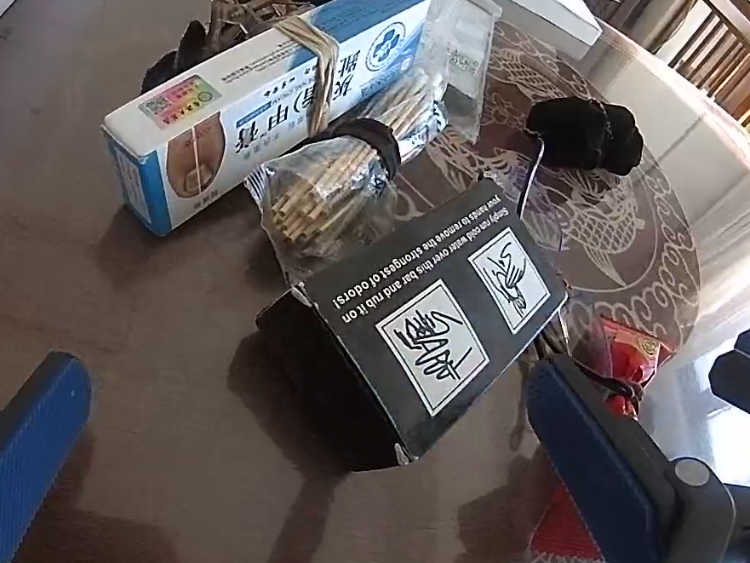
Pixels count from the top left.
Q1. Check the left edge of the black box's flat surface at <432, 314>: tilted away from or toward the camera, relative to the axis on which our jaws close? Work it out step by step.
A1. Normal (right, down, forward): (0.47, -0.34, -0.82)
Line between the fingertips: (0.99, -0.01, 0.15)
Result: toward the camera

